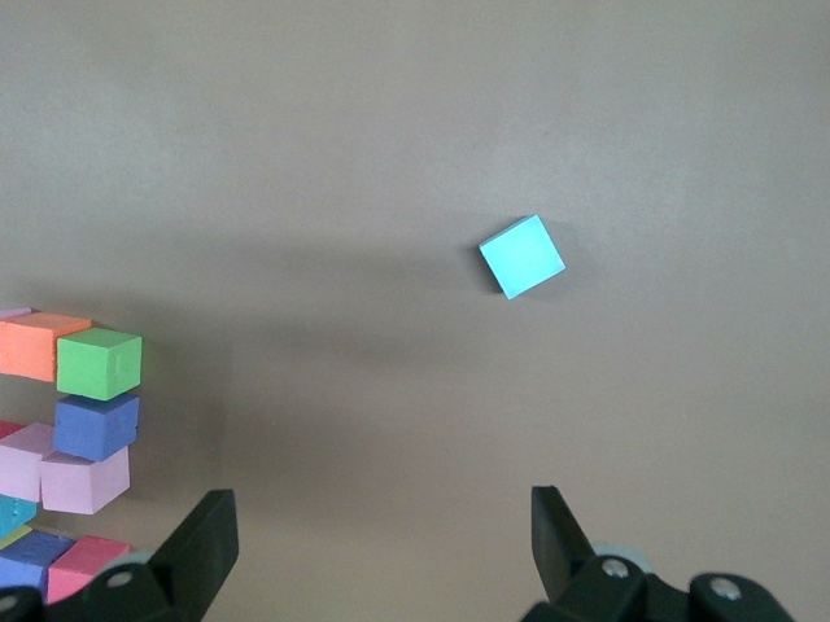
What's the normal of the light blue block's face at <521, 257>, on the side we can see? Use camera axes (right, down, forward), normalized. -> x=-0.11, y=0.19, z=-0.98
